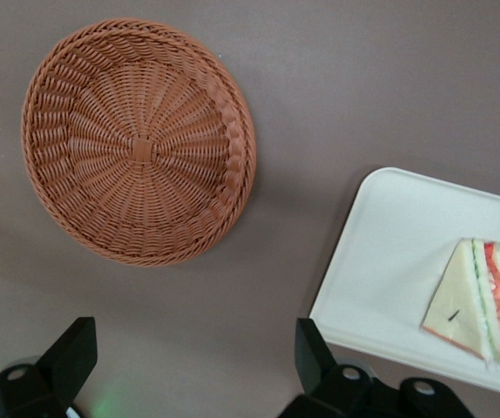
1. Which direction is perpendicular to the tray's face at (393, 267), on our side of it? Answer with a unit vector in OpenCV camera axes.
[-0.06, 0.28, -0.96]
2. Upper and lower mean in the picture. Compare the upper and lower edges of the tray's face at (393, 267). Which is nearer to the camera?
The upper edge.
